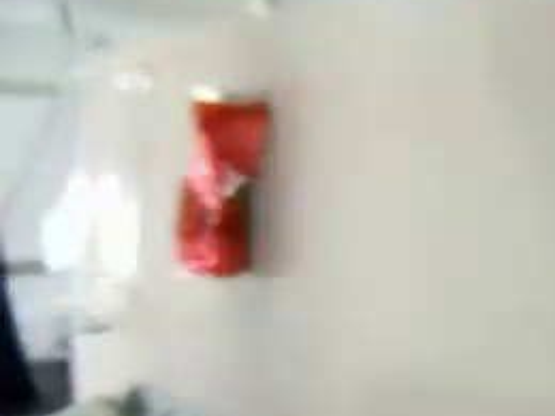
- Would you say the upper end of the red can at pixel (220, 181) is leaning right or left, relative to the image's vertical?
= Right
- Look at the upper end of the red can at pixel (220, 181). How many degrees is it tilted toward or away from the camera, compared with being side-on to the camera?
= 5° toward the camera
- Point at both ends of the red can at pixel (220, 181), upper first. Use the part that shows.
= (239, 89) and (206, 273)
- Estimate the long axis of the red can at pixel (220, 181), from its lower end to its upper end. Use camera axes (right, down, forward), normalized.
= (0.17, -0.98, -0.11)
